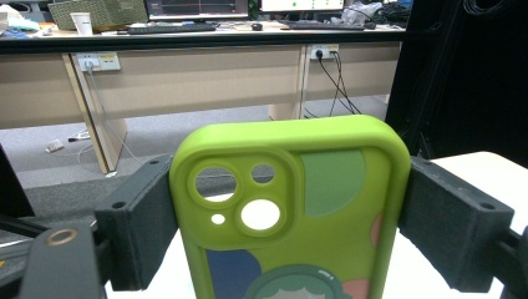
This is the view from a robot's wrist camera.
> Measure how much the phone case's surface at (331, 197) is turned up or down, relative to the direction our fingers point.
1° down
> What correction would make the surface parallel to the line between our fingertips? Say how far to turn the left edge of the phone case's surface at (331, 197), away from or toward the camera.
turn it 3° away from the camera
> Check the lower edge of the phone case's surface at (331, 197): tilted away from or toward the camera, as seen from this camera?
away
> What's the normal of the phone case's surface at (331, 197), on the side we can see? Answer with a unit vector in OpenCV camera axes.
[0.06, 0.32, -0.95]
